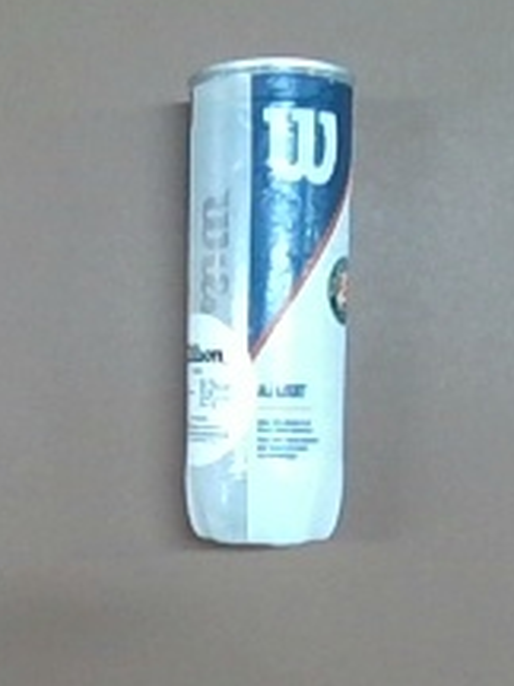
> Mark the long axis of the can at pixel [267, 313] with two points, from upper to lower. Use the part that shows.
[278, 59] and [257, 544]
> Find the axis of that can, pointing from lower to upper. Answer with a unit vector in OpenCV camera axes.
(0.04, -1.00, 0.04)
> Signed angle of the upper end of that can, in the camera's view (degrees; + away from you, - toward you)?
4
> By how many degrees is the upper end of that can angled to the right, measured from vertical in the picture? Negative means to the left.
2
